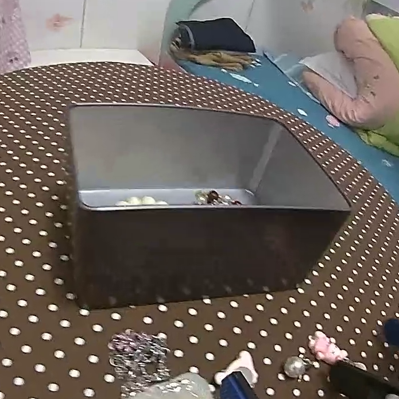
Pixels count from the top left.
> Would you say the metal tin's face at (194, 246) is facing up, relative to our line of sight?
no
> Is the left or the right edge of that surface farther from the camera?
right
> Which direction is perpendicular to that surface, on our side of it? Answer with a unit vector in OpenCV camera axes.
(0.30, 0.65, -0.69)
